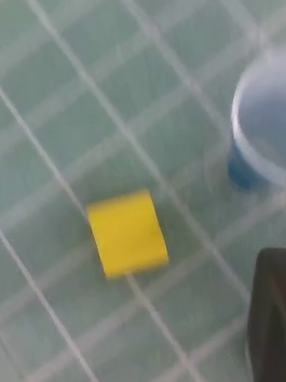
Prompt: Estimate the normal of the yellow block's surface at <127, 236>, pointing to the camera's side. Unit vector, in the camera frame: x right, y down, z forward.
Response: x=0.01, y=-0.11, z=-0.99

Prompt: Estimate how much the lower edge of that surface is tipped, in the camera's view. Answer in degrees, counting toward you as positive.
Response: 3

